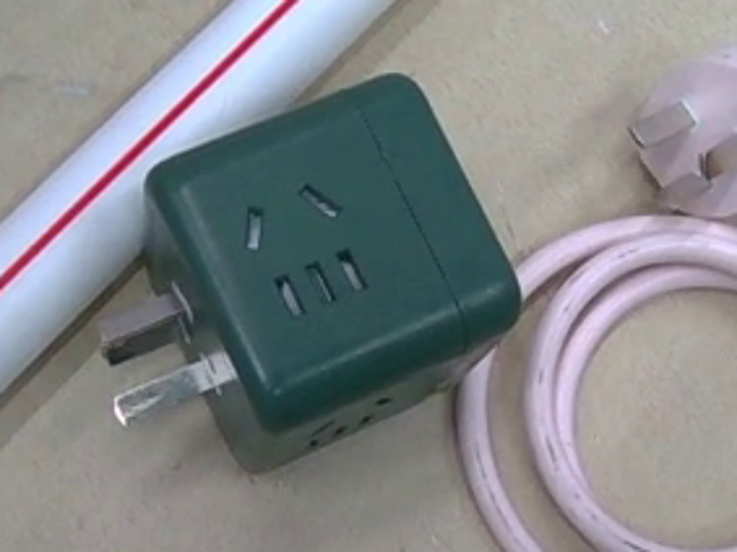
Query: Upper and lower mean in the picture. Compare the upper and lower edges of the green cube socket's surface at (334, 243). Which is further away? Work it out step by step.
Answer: Normal (right, down, forward): (0.18, -0.34, -0.92)
Result: upper
